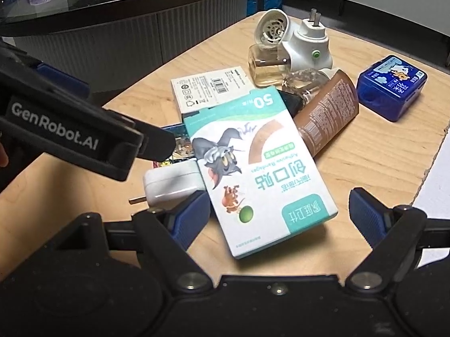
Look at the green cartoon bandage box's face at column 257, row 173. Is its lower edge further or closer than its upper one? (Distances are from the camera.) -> Closer
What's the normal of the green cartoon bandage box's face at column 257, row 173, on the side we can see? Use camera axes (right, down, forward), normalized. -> [-0.16, -0.28, -0.95]
